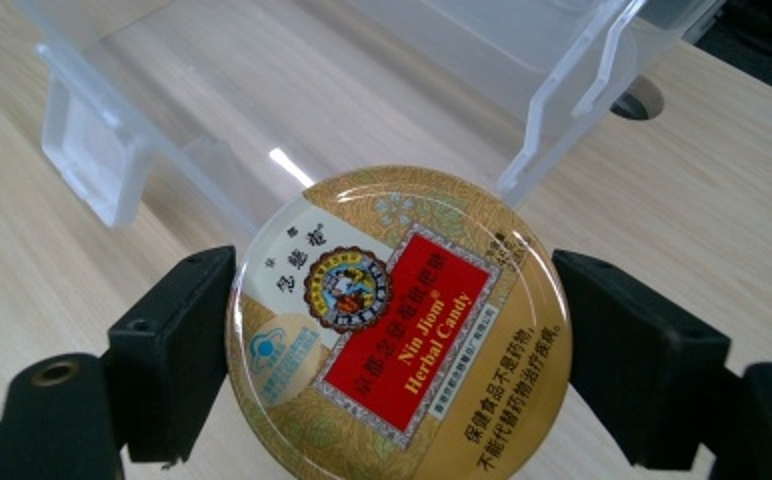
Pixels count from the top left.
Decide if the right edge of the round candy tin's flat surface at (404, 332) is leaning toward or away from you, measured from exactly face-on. away
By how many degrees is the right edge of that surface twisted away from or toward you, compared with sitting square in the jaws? 0 degrees
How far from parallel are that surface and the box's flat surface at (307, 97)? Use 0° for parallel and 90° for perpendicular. 13 degrees
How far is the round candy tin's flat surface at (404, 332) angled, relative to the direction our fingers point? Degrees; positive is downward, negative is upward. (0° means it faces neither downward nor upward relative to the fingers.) -30
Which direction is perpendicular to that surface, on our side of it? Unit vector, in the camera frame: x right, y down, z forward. [0.10, -0.21, -0.97]
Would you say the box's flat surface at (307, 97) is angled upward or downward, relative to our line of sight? up
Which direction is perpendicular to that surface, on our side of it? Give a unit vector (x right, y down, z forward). [0.10, -0.42, -0.90]
